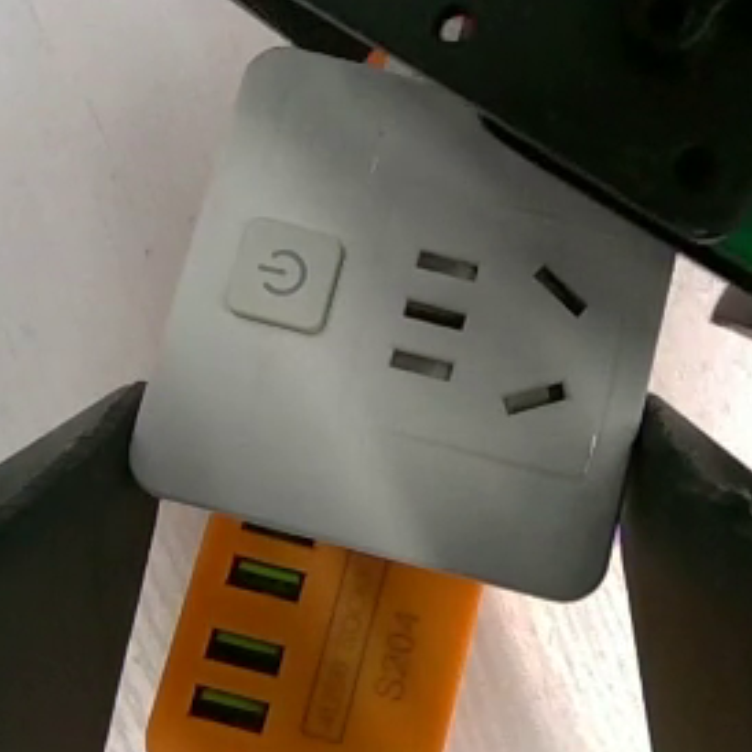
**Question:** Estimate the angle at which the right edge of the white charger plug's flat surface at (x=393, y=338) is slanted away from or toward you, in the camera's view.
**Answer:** toward me by 1°

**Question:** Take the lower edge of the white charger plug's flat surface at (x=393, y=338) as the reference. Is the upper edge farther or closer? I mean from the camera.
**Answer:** farther

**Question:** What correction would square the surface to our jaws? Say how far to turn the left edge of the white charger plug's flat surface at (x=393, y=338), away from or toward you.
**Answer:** turn it away from me by 1°

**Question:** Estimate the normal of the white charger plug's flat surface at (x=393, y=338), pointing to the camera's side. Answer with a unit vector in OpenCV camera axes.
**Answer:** [-0.03, -0.11, -0.99]

